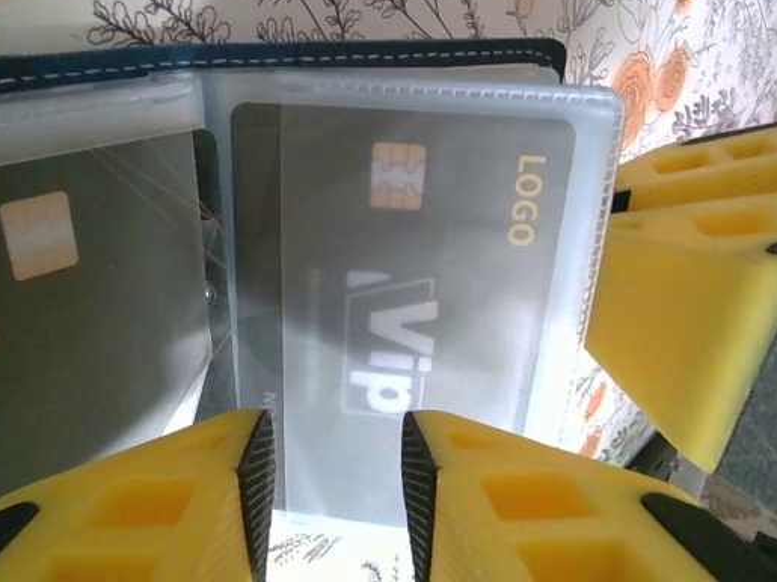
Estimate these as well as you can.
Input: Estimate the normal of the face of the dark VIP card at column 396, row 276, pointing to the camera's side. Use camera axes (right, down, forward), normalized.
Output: x=-0.14, y=0.44, z=-0.89
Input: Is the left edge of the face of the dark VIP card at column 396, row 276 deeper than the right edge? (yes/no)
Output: yes
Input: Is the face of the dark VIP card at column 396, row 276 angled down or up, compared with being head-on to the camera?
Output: down
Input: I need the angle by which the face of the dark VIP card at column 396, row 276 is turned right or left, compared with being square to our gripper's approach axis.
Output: left by 13 degrees
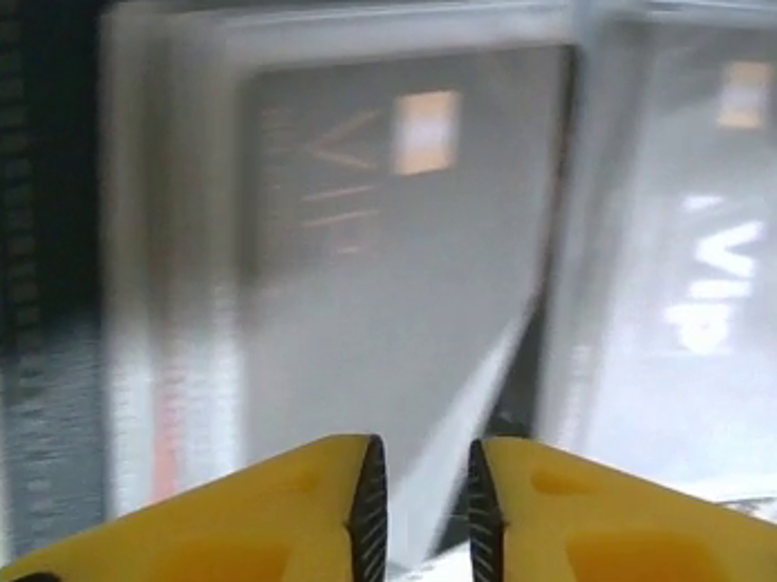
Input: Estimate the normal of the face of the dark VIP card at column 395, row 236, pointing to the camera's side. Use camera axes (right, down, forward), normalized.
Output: x=0.49, y=0.41, z=-0.77
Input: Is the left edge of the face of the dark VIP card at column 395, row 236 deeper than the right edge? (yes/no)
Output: no
